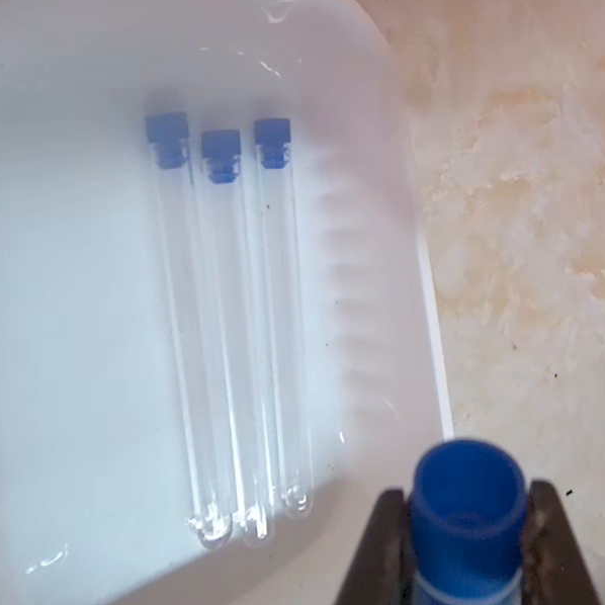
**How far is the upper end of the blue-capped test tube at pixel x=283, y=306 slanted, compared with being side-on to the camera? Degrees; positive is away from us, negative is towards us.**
-11

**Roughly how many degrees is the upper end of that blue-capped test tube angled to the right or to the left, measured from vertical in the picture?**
4 degrees to the left

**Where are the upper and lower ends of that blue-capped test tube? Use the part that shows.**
x=271, y=118 and x=297, y=515

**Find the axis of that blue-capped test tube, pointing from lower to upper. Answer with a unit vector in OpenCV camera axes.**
(-0.09, -0.98, -0.18)

